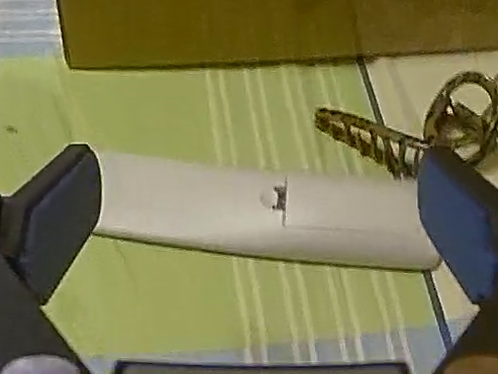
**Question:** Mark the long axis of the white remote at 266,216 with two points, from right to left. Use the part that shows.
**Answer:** 441,231 and 92,191

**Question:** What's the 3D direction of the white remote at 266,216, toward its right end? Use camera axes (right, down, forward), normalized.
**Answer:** [0.99, 0.12, -0.06]

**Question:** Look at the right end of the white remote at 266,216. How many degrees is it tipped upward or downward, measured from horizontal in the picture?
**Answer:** down by 7 degrees

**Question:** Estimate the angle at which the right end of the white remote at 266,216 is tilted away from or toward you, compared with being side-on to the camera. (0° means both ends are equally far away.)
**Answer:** toward by 2 degrees

